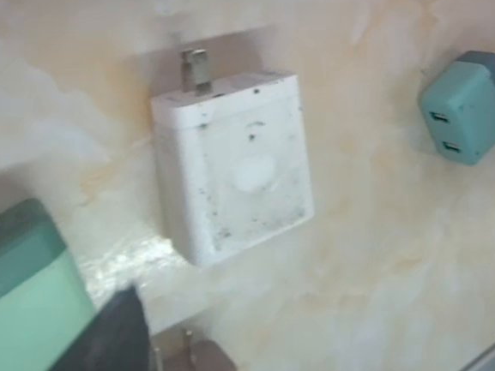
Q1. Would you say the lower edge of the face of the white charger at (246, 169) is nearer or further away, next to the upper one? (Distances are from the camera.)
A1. Further away.

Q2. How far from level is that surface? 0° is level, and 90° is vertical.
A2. 1°.

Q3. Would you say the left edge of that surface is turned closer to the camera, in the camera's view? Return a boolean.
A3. True

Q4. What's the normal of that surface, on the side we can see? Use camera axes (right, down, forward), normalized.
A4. (0.46, 0.23, -0.85)

